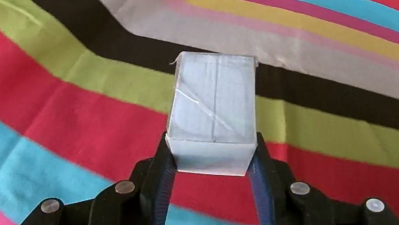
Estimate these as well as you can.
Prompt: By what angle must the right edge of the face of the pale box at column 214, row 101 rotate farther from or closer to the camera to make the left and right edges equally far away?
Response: 0°

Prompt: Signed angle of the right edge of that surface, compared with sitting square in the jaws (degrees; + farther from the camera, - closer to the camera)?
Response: -1

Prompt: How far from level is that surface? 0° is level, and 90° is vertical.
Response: 10°

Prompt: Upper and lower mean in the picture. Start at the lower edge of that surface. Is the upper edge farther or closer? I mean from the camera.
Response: Farther

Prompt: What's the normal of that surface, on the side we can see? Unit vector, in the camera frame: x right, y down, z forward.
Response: (-0.04, -0.47, -0.88)

